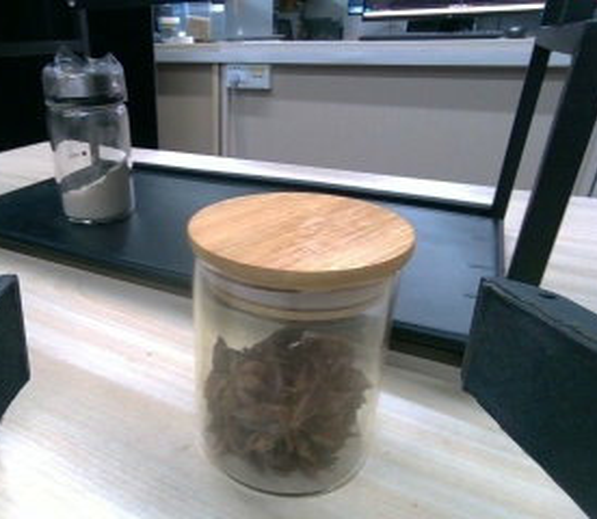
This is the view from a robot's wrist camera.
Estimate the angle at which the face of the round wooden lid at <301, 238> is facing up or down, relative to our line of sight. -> Up by 67 degrees
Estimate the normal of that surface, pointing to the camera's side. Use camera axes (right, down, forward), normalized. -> (0.06, -0.90, -0.43)
